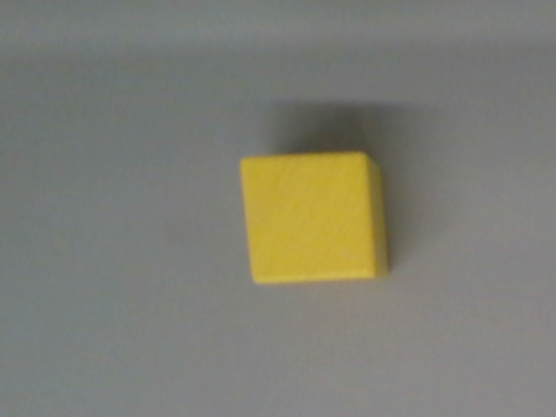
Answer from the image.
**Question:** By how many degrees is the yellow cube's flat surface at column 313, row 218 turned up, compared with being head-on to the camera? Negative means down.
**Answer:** 3

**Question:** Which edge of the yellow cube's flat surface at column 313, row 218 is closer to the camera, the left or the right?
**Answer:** Right.

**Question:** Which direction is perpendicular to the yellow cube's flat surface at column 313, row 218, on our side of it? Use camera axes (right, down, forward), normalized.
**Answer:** (-0.19, -0.06, -0.98)

